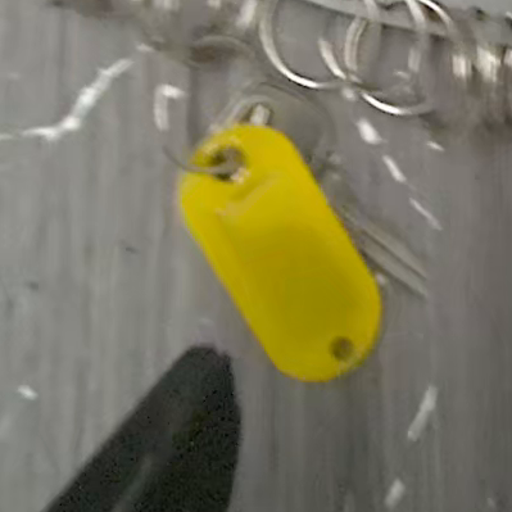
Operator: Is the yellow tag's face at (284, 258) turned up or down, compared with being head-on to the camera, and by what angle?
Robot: Down by 15 degrees.
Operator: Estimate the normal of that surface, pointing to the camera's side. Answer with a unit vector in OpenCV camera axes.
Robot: [0.05, 0.26, -0.96]
